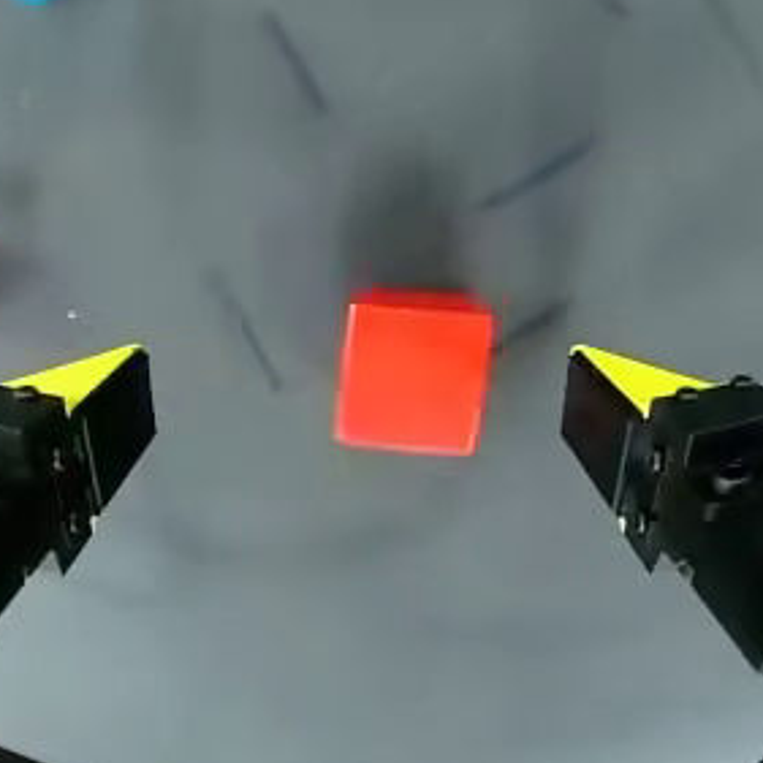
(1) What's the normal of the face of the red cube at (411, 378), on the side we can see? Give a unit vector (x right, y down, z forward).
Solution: x=-0.05, y=0.29, z=-0.95
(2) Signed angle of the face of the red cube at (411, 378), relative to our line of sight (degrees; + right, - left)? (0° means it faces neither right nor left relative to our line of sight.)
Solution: 0
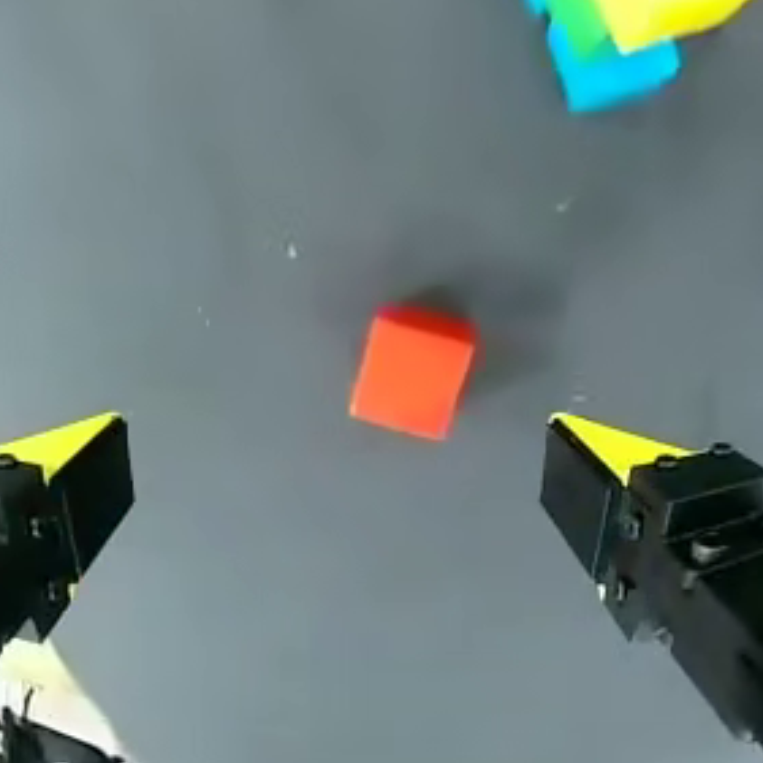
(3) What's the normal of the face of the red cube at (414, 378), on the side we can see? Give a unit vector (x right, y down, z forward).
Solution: x=-0.15, y=0.26, z=-0.95
